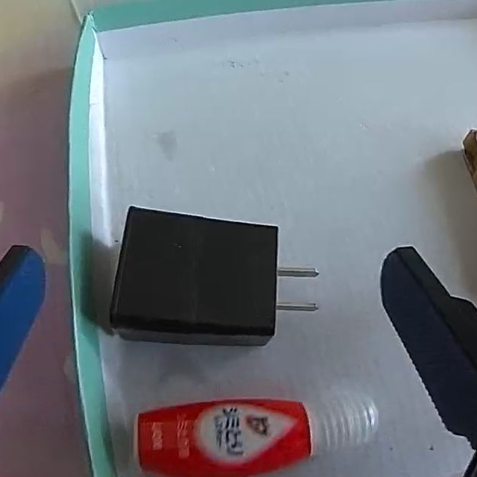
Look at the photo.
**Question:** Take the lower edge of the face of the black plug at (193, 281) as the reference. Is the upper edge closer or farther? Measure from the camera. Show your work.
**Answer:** Normal (right, down, forward): x=0.10, y=-0.33, z=-0.94
Result: farther

